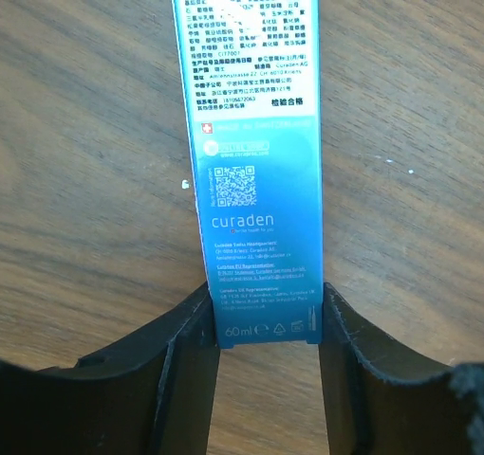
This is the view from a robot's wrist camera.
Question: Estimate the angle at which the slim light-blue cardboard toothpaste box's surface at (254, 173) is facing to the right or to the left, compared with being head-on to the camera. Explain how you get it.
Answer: Normal (right, down, forward): [-0.10, 0.30, -0.95]
Result: 4 deg left.

